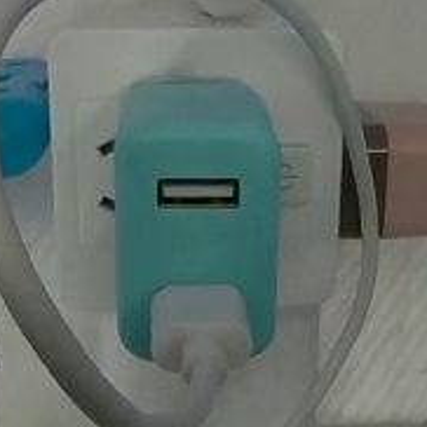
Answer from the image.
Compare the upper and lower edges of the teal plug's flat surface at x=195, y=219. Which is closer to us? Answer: the upper edge
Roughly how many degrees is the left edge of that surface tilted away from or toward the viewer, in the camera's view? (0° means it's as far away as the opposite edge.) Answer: 3° away from the viewer
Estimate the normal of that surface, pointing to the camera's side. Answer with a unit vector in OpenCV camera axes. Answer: (-0.03, 0.21, -0.98)
